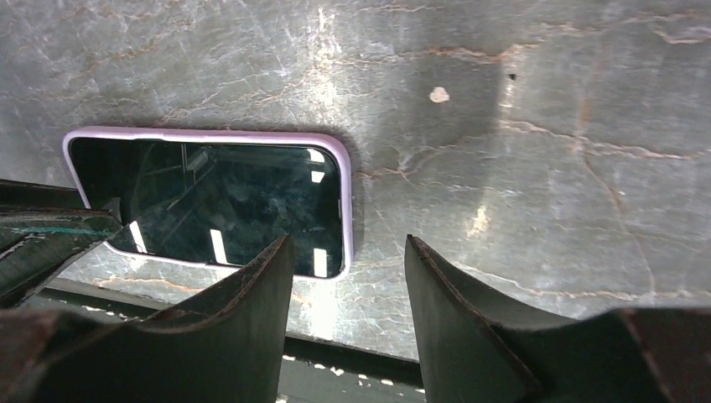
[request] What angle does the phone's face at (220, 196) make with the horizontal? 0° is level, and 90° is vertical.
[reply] 2°
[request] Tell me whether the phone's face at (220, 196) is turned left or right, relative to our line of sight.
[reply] left
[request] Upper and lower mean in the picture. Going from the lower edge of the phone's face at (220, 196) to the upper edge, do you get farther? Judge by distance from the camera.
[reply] no
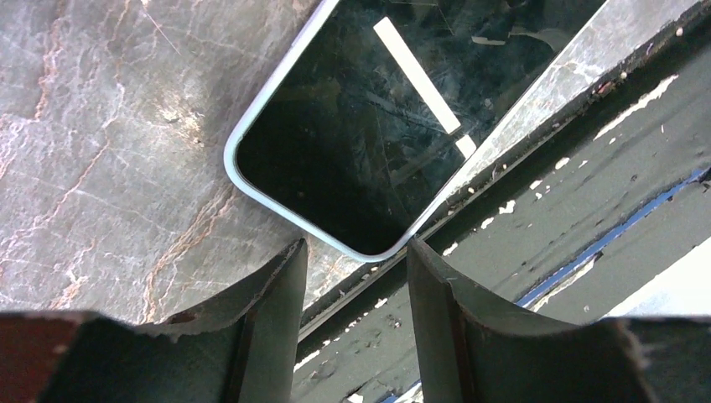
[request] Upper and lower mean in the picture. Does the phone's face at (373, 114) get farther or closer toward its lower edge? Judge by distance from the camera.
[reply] farther
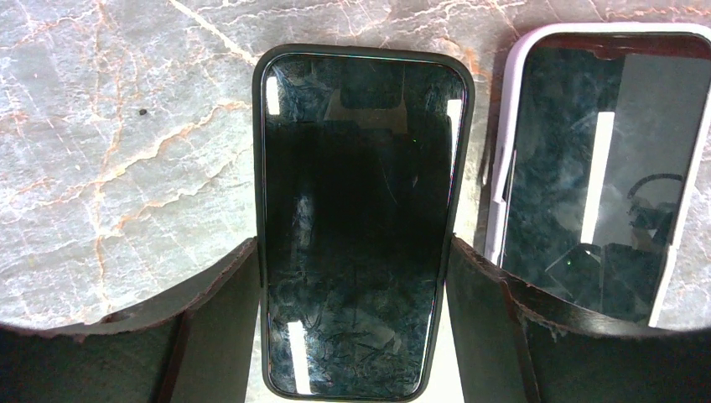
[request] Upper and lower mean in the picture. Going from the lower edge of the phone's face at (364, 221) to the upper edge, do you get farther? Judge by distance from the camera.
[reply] no
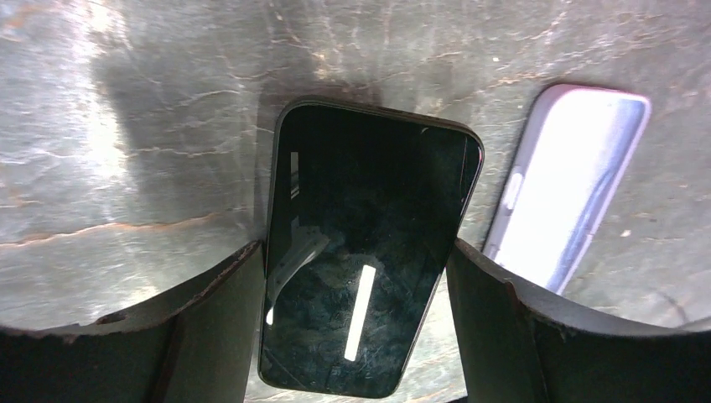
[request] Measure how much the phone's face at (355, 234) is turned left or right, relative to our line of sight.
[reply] right by 2°
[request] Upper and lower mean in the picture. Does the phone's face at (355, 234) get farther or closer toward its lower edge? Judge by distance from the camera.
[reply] farther
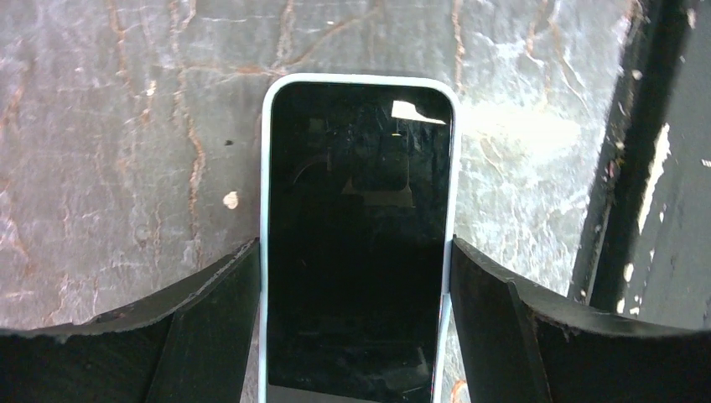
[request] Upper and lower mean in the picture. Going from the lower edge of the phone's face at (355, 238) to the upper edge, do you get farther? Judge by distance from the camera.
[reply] no
